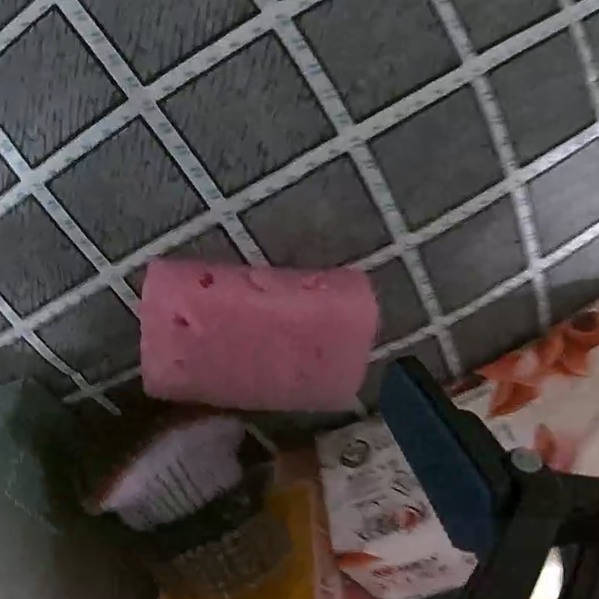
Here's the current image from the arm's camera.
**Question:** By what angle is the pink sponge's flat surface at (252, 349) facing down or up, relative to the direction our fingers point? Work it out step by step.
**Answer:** Normal (right, down, forward): [0.10, 0.43, -0.90]
Fingers: [-0.24, -0.41, 0.88]
Result: Down by 2 deg.

